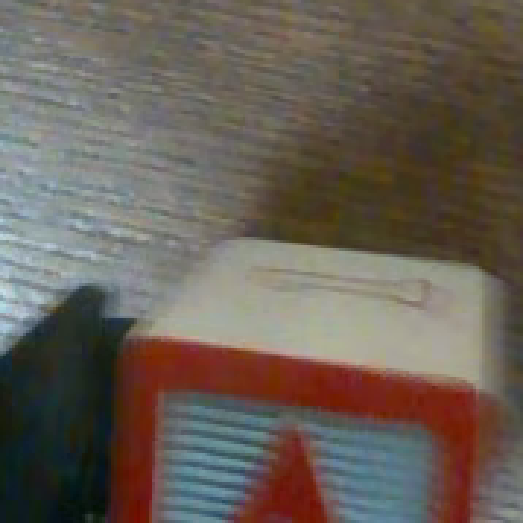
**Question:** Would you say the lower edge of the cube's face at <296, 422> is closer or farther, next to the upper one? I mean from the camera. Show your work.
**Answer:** Normal (right, down, forward): x=-0.19, y=0.28, z=-0.94
Result: Farther

